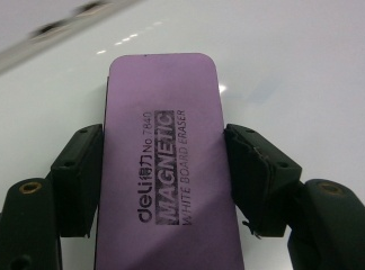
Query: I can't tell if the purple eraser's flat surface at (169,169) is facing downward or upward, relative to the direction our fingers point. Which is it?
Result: Upward
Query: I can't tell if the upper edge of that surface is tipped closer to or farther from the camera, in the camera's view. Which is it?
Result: Farther from the camera
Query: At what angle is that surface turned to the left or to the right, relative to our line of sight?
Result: To the right by 4 deg
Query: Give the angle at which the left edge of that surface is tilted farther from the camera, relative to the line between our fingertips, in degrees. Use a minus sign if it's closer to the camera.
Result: 2
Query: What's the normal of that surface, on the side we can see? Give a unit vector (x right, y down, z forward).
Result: (0.11, -0.41, -0.90)
